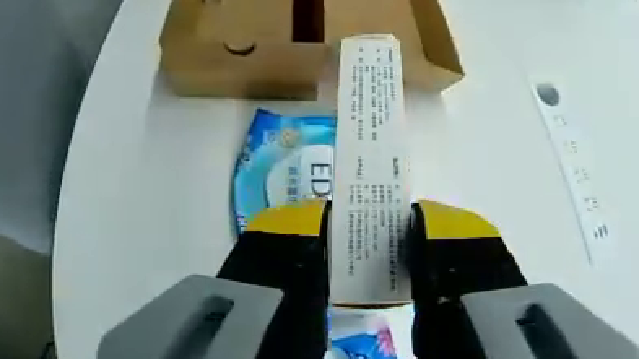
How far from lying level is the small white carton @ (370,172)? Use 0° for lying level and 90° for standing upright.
0 degrees.
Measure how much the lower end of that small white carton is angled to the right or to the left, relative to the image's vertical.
1 degree to the left.
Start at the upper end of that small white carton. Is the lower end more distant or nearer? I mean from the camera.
Nearer.
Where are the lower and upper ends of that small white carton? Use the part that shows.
(368,306) and (372,36)
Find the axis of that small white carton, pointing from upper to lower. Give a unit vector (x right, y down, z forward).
x=-0.09, y=0.94, z=-0.33
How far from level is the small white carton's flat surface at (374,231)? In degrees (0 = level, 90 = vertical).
7 degrees.
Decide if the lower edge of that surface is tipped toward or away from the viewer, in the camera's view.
Toward the viewer.
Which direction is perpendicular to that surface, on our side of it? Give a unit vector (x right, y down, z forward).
x=-0.04, y=-0.36, z=-0.93
